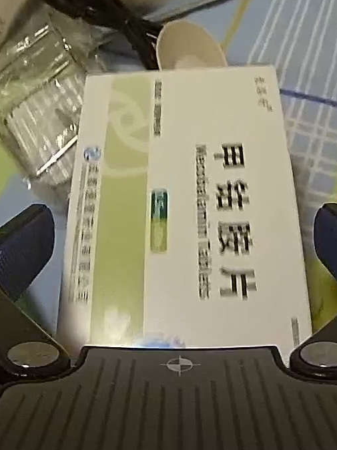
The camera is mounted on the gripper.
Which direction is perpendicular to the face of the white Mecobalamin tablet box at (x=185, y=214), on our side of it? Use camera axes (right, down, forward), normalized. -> [-0.09, -0.41, -0.91]
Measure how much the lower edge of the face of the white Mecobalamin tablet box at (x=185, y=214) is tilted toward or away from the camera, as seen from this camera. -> 26° toward
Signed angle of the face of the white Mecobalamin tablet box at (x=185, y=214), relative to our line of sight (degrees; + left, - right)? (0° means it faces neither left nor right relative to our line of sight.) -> 4
